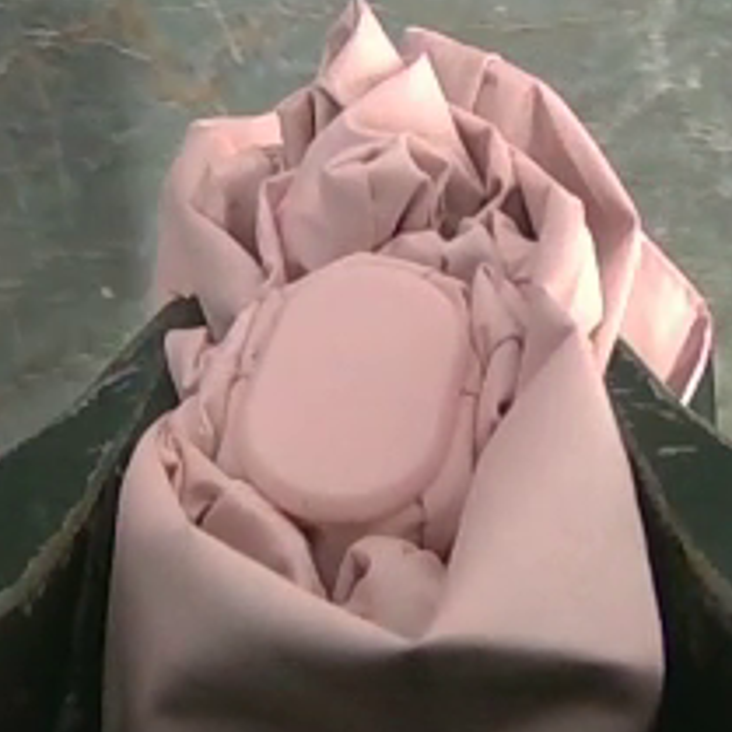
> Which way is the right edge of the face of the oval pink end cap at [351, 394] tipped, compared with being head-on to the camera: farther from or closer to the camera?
closer to the camera
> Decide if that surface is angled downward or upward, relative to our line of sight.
upward
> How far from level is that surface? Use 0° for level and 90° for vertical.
63 degrees
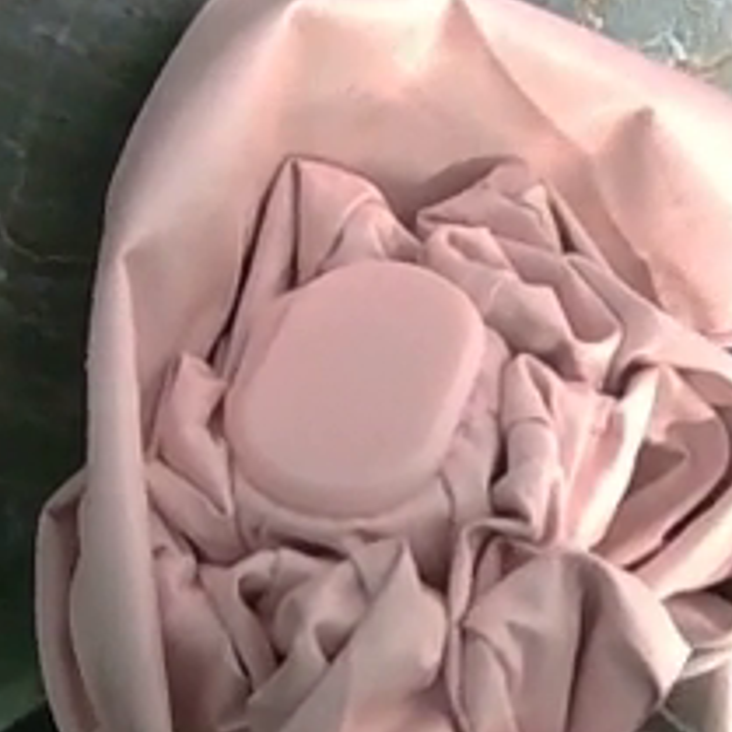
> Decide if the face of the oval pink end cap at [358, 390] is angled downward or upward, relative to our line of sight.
upward
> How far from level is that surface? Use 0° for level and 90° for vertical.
85 degrees
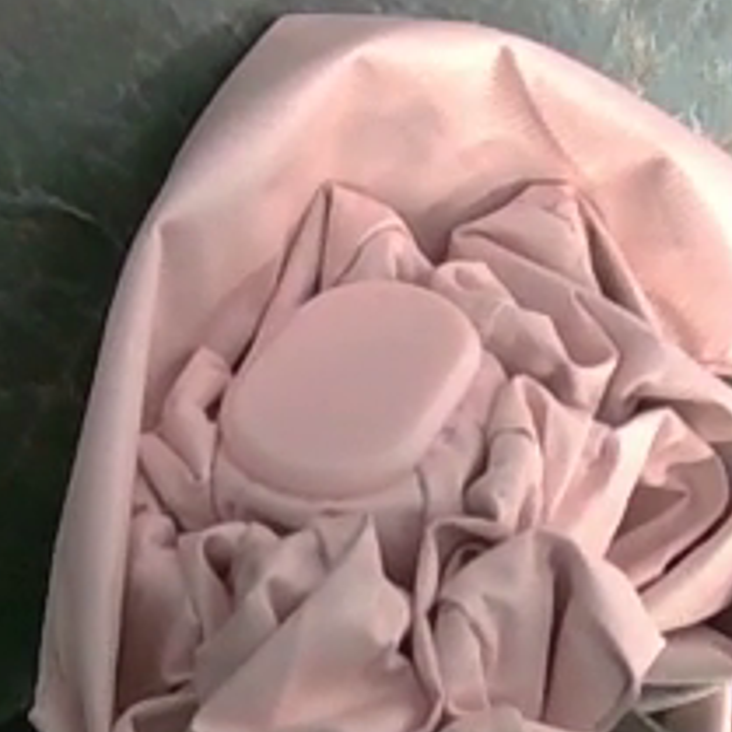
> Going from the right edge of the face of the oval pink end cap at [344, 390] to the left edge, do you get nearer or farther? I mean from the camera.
farther
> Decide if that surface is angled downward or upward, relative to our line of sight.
upward
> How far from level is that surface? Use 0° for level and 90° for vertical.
88 degrees
